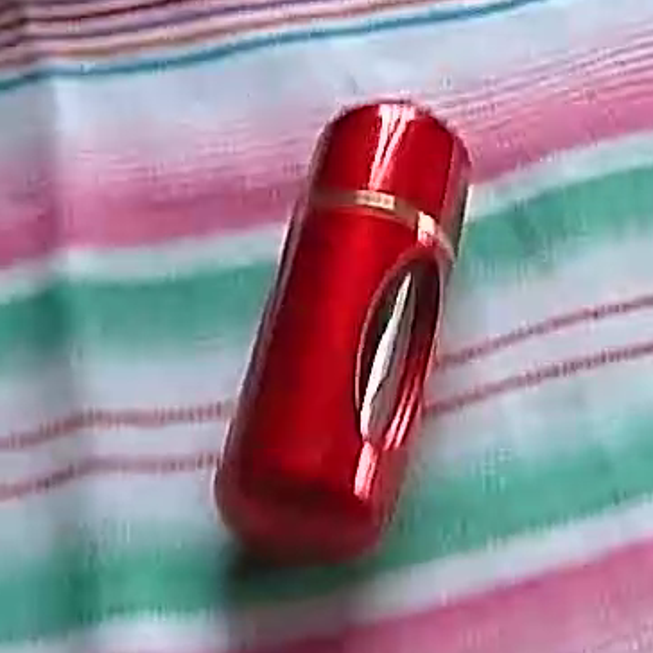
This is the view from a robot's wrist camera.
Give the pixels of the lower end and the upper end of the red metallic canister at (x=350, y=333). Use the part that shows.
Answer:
(x=288, y=562) and (x=407, y=103)
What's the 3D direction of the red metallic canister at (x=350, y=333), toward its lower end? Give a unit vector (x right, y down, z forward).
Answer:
[-0.23, 0.88, -0.42]
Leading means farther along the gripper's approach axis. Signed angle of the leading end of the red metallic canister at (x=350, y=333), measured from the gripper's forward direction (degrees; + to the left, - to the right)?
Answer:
-18
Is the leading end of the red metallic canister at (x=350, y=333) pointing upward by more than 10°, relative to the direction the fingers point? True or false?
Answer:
True.
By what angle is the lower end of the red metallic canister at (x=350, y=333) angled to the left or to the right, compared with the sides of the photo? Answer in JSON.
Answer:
{"direction": "left", "degrees": 15}
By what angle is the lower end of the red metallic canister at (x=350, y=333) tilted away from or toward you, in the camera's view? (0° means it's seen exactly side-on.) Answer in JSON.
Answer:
{"direction": "toward", "degrees": 26}
